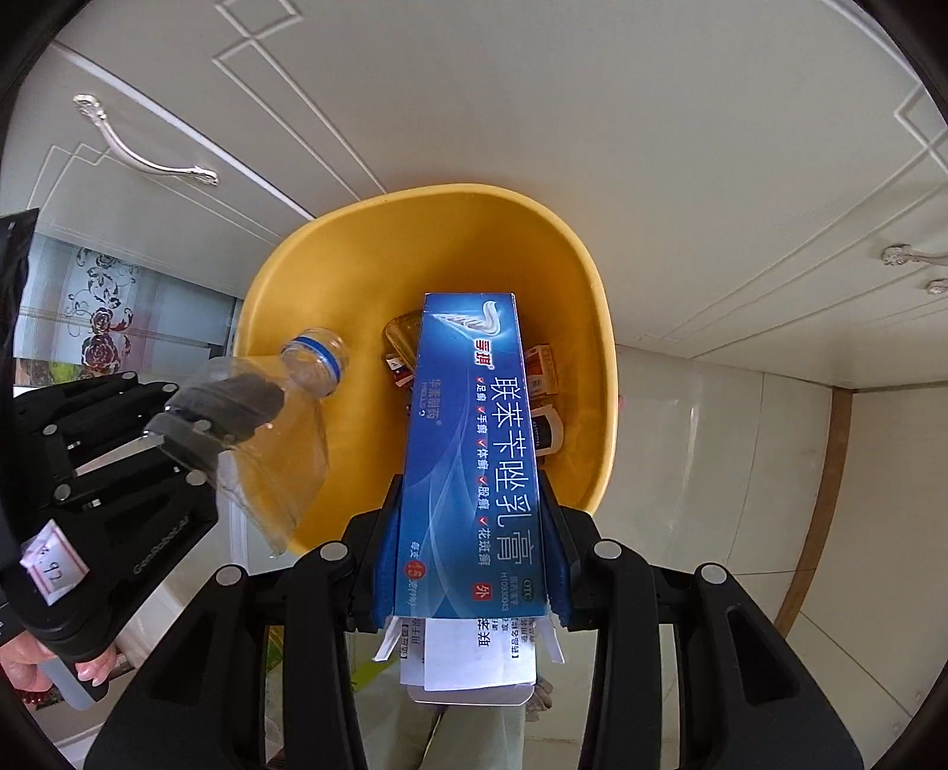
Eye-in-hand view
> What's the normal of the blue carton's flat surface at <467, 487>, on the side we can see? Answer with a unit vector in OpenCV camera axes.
(0.03, -0.65, -0.76)
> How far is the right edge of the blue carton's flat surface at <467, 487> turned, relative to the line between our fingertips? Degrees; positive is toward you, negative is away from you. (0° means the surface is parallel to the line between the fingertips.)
-2
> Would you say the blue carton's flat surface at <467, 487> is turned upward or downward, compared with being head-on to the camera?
Upward
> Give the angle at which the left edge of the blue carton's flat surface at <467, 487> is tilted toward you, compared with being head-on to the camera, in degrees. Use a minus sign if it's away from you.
1
